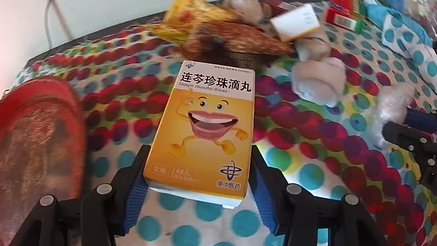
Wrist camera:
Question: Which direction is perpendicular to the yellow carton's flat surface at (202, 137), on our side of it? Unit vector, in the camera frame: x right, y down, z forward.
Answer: [0.08, -0.51, -0.86]

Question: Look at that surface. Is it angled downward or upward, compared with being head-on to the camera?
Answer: Up

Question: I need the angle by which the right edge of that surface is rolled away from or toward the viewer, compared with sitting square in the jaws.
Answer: Toward by 1 deg

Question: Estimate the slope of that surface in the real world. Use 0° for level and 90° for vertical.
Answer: 9 deg

